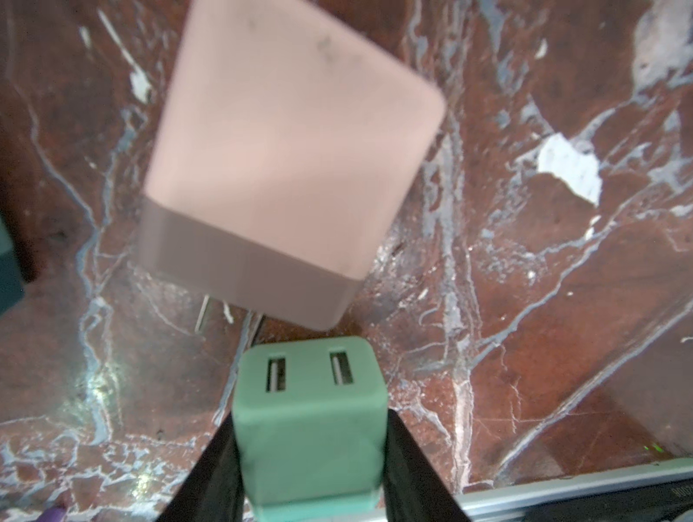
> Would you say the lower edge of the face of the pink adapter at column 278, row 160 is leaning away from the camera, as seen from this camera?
yes
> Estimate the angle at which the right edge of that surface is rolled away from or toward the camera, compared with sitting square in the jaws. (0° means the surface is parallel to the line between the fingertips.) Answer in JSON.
{"direction": "away", "degrees": 7}
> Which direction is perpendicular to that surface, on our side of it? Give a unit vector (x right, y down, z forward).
x=0.22, y=0.43, z=-0.87
